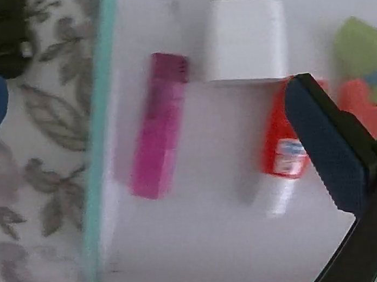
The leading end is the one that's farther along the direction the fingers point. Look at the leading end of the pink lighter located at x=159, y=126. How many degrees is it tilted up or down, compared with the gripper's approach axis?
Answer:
52 degrees up
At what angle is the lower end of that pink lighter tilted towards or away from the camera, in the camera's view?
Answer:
3 degrees away
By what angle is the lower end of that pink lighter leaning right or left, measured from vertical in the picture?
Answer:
9 degrees left
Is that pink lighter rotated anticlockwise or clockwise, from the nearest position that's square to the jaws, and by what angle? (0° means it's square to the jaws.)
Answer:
11 degrees clockwise
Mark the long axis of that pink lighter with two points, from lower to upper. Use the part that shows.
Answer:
x=147, y=198 and x=170, y=53
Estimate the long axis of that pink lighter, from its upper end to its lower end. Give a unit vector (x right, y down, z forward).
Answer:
[-0.13, 0.99, 0.08]
